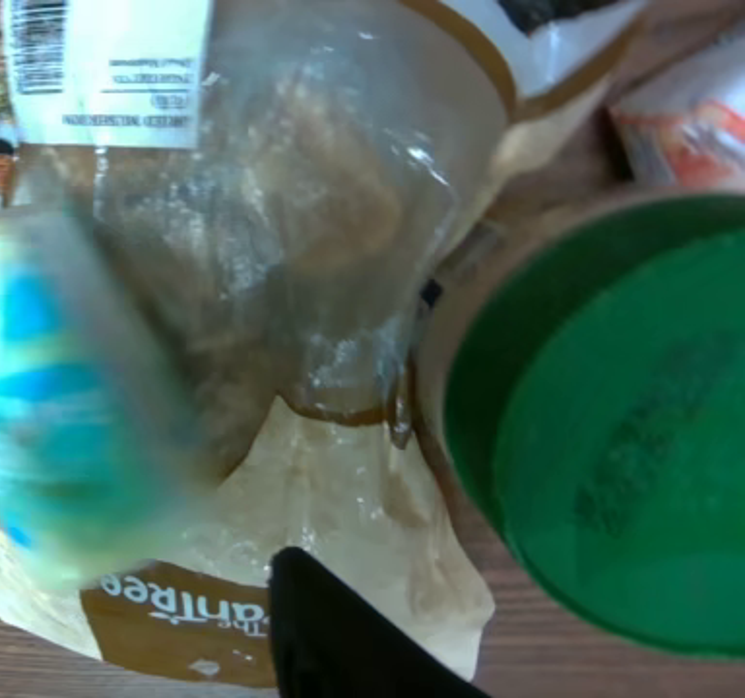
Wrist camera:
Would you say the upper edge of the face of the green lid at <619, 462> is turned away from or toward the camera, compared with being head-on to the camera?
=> toward
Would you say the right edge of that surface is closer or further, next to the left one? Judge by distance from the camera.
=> further
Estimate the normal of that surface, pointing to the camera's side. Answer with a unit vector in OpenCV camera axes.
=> x=0.15, y=0.30, z=-0.94
